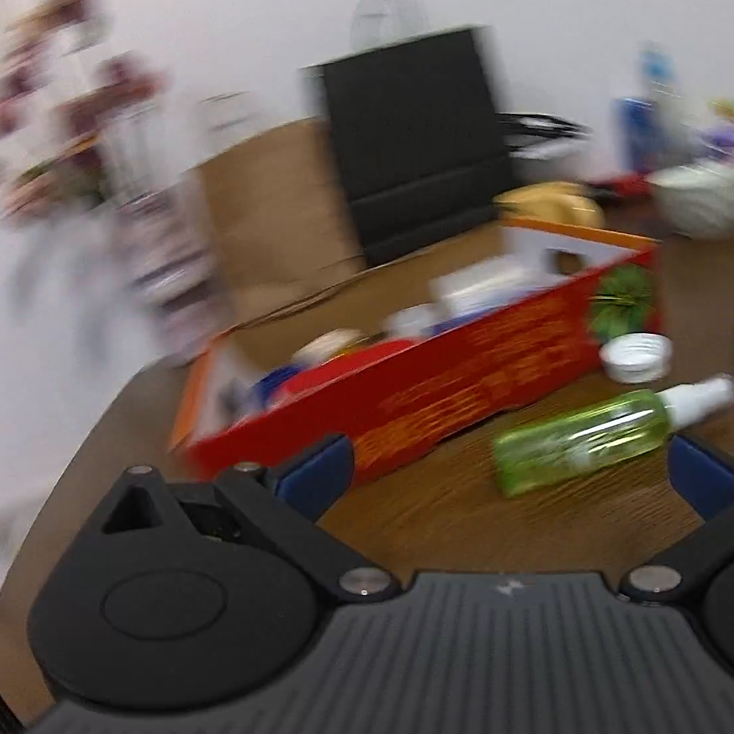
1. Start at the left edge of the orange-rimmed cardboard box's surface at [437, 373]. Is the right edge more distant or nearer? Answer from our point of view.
more distant
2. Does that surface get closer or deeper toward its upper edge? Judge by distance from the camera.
closer
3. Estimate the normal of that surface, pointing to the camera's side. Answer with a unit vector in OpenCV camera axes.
x=0.22, y=0.35, z=-0.91
